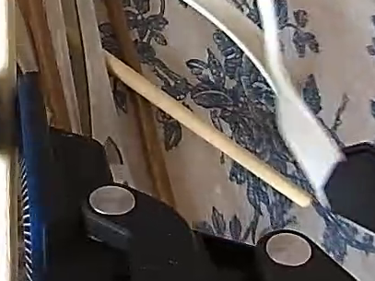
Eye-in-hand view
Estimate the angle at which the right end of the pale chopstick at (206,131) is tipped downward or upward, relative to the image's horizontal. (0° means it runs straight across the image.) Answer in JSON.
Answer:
{"direction": "down", "degrees": 35}
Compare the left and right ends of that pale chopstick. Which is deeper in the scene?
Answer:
Right.
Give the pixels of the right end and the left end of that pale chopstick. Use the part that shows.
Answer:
(310,204) and (101,56)
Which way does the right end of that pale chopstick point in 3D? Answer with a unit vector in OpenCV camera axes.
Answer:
x=0.80, y=0.57, z=0.19
